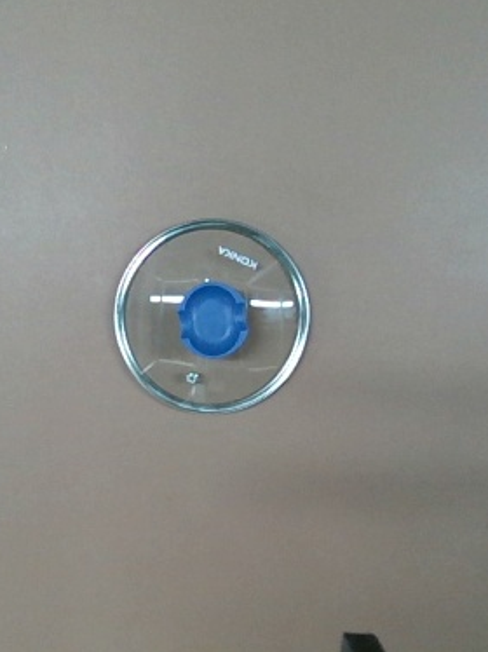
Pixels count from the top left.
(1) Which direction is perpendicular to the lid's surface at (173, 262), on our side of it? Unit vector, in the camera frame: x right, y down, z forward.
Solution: [0.06, 0.06, -1.00]
